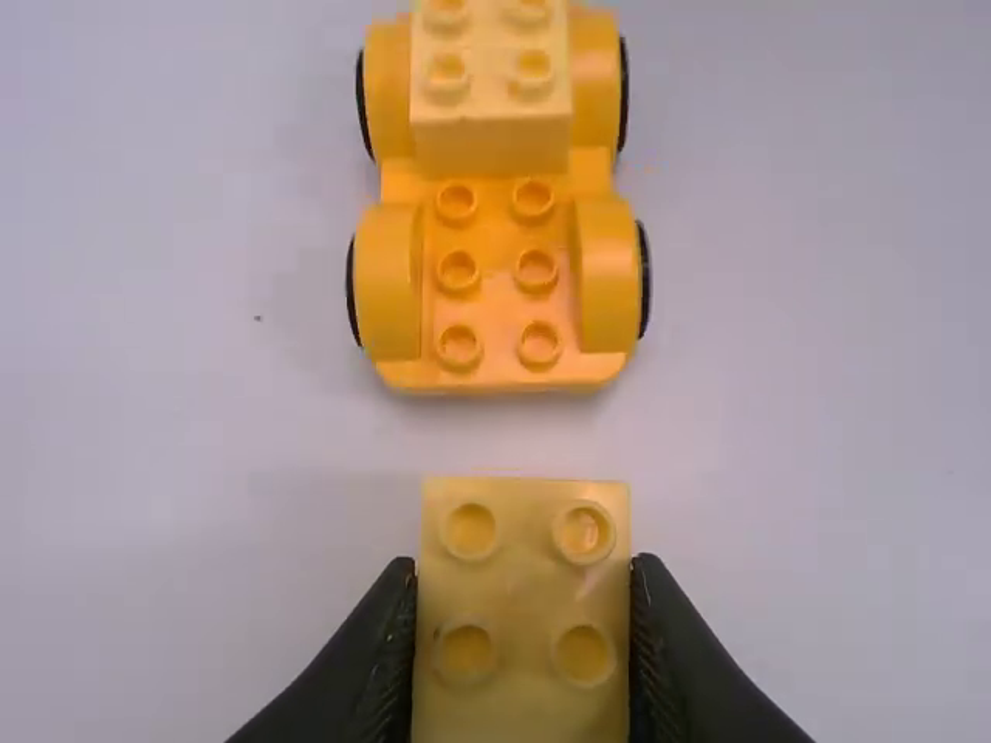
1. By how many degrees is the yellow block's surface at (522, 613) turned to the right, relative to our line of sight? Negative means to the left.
0
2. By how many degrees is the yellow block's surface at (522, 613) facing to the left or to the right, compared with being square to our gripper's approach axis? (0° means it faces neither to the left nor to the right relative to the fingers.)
2 deg to the left
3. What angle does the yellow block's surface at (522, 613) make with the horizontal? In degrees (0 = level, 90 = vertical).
1 deg
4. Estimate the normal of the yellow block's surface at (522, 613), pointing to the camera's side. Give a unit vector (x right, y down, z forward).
x=-0.05, y=-0.27, z=-0.96
